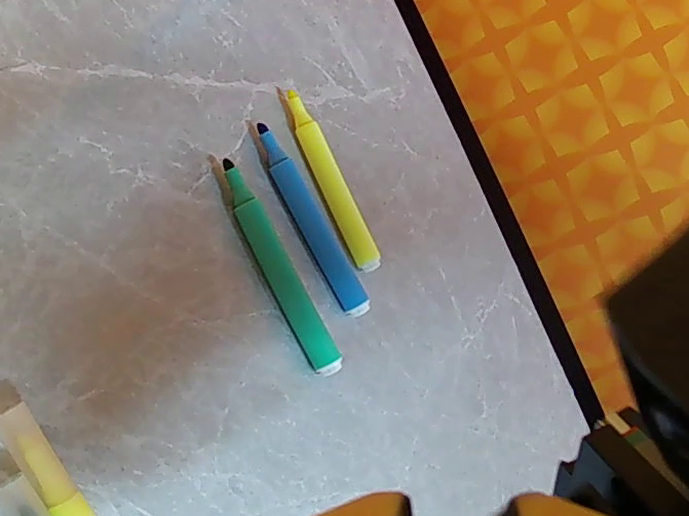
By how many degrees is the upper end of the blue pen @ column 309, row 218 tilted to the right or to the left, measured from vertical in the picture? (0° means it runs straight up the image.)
to the left by 29 degrees
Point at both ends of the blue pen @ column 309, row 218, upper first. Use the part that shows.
column 258, row 123 and column 363, row 313
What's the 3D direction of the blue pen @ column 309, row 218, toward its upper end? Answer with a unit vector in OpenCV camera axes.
(-0.49, -0.87, -0.07)
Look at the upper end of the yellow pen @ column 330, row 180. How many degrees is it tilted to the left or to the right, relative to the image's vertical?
to the left by 26 degrees
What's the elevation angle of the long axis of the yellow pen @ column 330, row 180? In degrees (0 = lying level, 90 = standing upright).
3 degrees
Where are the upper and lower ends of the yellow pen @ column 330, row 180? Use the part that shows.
column 287, row 91 and column 374, row 269
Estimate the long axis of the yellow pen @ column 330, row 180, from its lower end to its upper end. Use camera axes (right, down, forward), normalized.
(-0.44, -0.89, 0.05)
